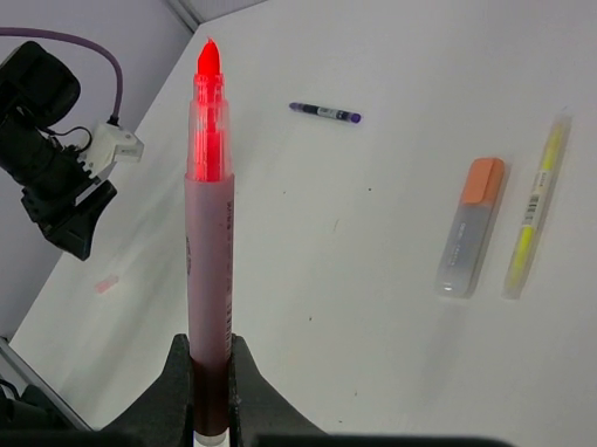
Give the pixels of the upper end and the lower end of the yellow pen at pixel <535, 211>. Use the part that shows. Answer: <562, 116> and <511, 298>
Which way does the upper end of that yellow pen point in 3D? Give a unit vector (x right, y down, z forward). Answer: [0.34, -0.85, 0.40]
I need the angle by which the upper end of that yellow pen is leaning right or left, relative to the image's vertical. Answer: 16 deg right
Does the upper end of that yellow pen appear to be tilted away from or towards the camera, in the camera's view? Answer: away
